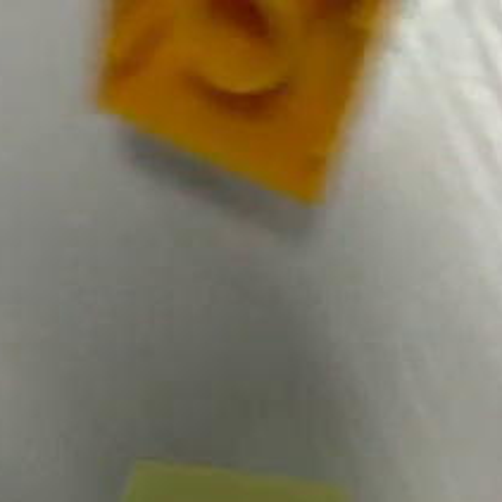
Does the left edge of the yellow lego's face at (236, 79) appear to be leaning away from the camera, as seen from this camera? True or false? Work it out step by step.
Normal (right, down, forward): (-0.31, 0.51, -0.80)
Result: True
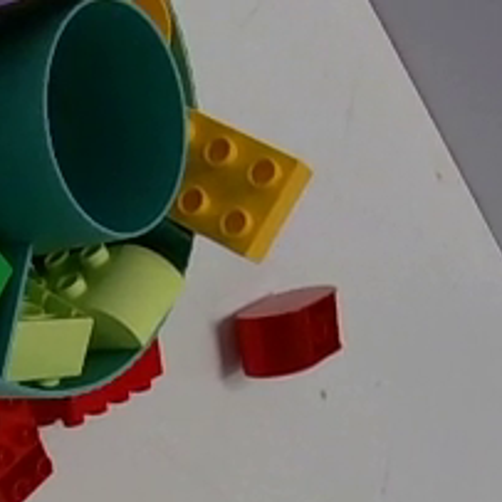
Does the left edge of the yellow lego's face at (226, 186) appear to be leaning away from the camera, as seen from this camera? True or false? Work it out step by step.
Normal (right, down, forward): (-0.14, -0.13, -0.98)
Result: True
